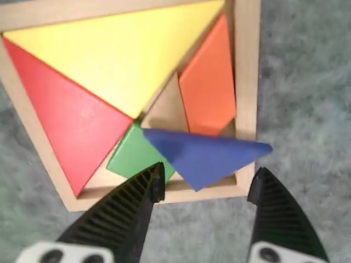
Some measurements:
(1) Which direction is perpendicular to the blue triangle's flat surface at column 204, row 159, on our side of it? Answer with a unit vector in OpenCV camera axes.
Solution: (-0.10, 0.59, -0.80)
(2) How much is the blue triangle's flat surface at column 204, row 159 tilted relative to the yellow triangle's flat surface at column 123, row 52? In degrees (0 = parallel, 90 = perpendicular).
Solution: 8°
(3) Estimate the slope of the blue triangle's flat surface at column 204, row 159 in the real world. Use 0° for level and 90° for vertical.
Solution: 8°
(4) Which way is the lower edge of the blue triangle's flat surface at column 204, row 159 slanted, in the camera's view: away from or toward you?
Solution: Away
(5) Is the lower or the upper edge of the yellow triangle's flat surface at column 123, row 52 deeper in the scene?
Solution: Lower
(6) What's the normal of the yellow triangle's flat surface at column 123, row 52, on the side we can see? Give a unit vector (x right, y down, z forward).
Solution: (-0.04, 0.48, -0.88)
